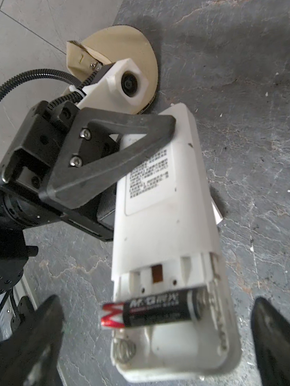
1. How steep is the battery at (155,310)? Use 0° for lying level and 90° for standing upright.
16°.
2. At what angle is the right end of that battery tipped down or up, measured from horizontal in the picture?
Up by 10°.
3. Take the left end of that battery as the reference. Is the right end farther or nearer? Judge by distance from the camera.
Nearer.
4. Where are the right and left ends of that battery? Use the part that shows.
(209,300) and (100,319)
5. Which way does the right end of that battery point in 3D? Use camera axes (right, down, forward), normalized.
(0.89, -0.27, -0.36)
